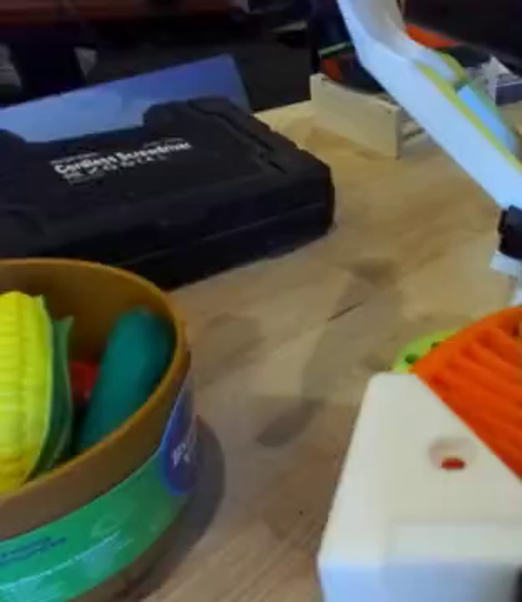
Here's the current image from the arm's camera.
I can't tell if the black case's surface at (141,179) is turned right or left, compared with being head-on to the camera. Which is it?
left
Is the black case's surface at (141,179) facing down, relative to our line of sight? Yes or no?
no
